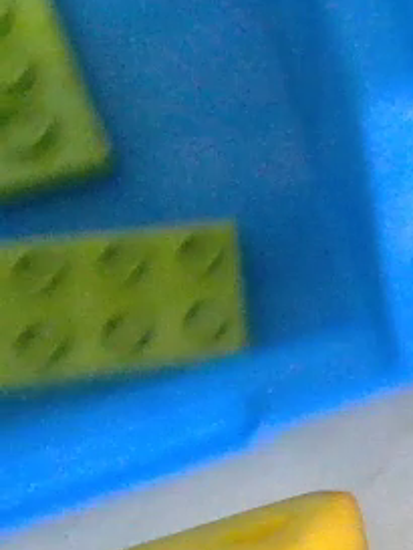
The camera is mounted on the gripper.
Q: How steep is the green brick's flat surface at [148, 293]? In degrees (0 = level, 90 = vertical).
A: 1°
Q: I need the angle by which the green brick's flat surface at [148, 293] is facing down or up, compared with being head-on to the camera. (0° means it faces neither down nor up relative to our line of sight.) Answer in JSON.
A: {"direction": "up", "degrees": 11}
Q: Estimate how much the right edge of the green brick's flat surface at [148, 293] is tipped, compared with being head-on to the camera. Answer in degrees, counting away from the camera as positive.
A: -11
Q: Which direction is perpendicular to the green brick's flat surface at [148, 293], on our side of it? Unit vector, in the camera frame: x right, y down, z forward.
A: (-0.13, -0.21, -0.97)
